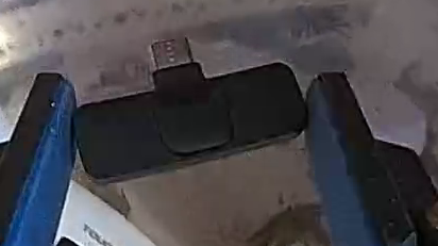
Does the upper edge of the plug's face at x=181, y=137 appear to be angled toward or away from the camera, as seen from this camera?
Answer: Away from the camera
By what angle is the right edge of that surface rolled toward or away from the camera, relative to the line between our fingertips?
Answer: 0°
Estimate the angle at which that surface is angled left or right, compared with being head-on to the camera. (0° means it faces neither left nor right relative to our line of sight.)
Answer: 0°
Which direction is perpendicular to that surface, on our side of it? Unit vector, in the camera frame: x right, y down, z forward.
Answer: (0.06, -0.40, -0.91)
